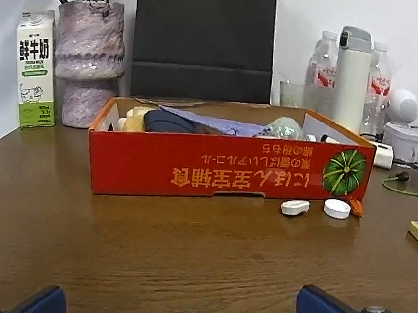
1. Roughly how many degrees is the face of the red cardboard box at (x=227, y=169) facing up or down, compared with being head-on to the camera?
down by 24°
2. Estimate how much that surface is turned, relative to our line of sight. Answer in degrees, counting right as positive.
11
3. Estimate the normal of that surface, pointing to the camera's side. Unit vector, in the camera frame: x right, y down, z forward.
(0.13, 0.36, -0.92)
